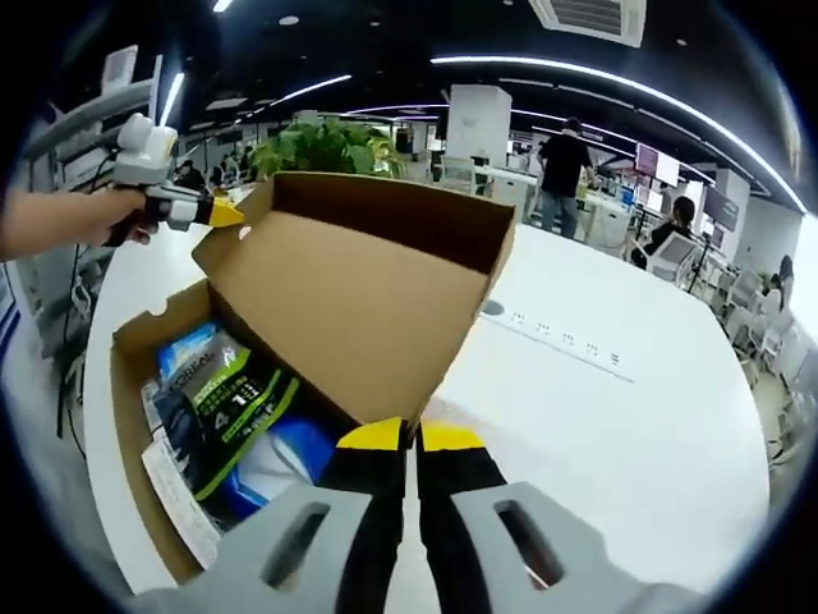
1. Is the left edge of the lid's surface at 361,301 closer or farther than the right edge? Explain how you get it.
Normal (right, down, forward): (-0.21, -0.49, -0.85)
Result: Farther
